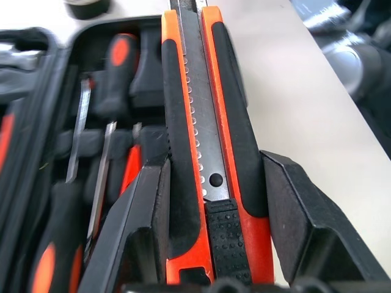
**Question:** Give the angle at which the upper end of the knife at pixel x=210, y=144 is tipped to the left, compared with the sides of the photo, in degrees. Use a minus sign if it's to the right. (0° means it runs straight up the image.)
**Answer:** 8

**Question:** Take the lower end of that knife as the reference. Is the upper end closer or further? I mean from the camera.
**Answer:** Further.

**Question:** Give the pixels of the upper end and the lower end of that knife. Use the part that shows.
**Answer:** x=190, y=1 and x=230, y=286

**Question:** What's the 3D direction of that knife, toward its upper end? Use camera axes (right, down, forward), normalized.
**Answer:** (-0.10, -0.90, 0.43)

